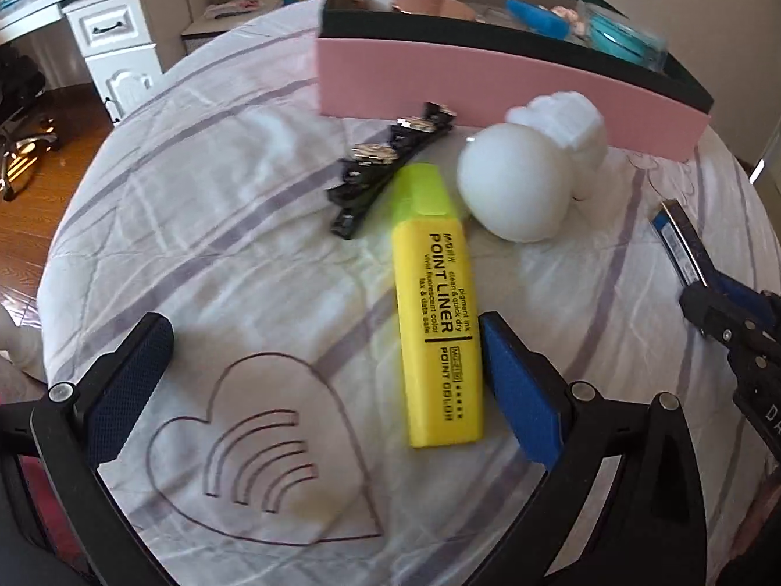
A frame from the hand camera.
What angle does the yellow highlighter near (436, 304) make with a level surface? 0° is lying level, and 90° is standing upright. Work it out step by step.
Ends: upper (416, 163); lower (445, 445)
Axis, lower to upper (right, down, forward): (-0.06, -0.93, 0.37)
Up: (0.14, -0.46, -0.88)
Result: 5 degrees.
